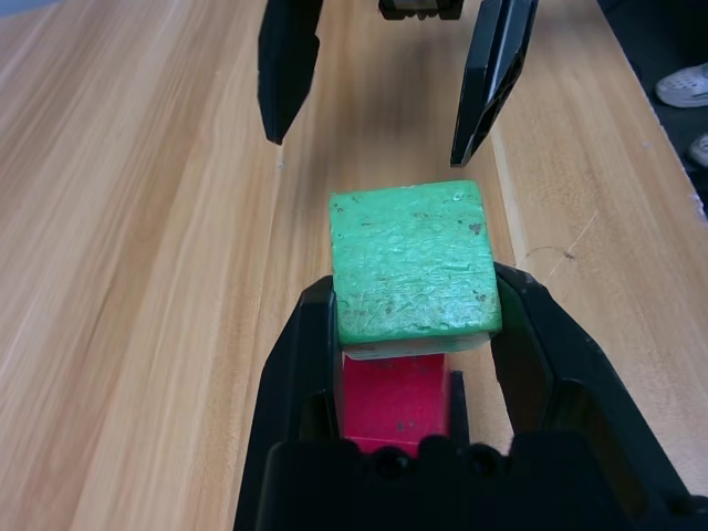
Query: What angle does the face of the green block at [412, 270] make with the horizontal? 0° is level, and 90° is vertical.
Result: 15 degrees
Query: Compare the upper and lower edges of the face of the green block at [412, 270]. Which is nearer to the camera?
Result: lower
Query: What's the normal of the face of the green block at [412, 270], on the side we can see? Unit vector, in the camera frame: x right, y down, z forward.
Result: (-0.11, -0.31, -0.94)
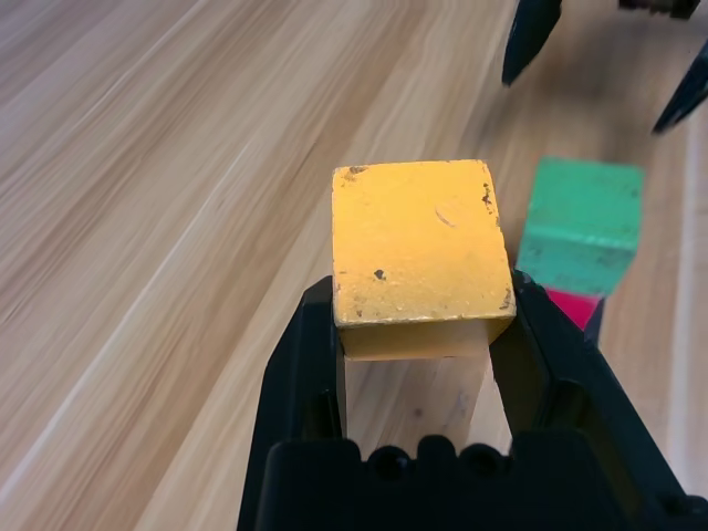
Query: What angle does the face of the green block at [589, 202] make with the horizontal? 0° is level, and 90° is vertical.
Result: 1 degree
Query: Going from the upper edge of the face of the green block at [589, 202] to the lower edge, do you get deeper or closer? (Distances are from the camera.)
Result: closer
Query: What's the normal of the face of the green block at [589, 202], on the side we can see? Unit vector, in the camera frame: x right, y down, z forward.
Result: (-0.20, -0.52, -0.83)
